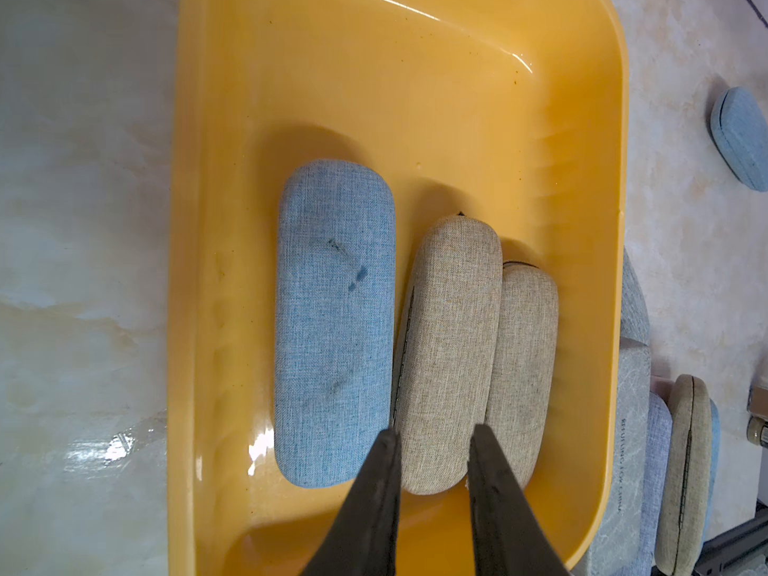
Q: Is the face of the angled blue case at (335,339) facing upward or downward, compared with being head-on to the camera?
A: Down
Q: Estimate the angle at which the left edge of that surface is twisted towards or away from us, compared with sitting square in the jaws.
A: 20° towards
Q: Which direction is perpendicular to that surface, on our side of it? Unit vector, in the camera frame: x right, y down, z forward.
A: [0.23, 0.13, -0.96]
